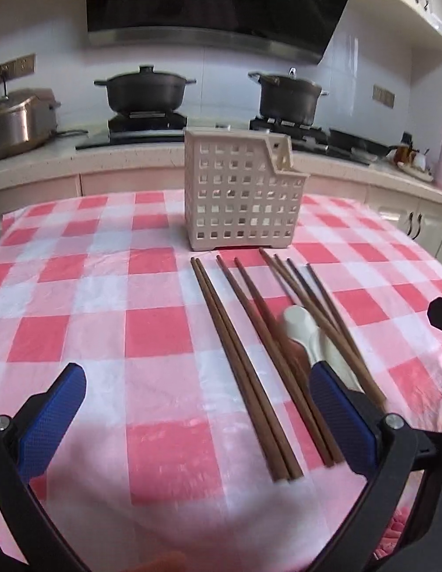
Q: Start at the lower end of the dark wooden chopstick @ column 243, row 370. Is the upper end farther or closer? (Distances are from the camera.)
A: farther
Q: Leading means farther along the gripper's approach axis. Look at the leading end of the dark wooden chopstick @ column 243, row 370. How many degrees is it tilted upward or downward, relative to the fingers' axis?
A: 23 deg upward
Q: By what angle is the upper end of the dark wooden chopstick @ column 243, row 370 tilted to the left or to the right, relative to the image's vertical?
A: 23 deg to the left
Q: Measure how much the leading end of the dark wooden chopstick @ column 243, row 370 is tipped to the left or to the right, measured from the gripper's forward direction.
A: 15 deg to the left
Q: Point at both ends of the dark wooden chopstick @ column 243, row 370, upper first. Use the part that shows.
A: column 193, row 258 and column 290, row 481
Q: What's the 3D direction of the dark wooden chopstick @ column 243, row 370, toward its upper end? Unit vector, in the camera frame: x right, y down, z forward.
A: x=-0.30, y=-0.59, z=0.75
